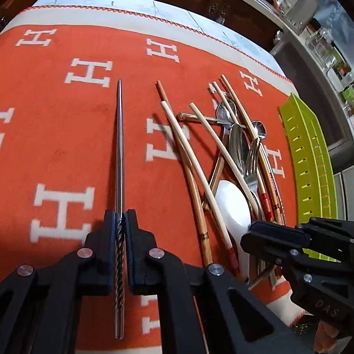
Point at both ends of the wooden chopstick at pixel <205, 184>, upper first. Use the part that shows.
<161, 101> and <236, 271>

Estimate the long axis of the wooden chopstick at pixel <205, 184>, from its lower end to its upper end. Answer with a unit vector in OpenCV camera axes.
x=-0.43, y=-0.90, z=0.05

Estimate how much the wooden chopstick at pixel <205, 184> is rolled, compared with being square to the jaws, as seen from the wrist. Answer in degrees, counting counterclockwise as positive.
26

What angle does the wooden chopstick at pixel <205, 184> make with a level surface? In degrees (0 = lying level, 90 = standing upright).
1 degree

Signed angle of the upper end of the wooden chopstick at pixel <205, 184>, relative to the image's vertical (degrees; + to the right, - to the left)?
-24

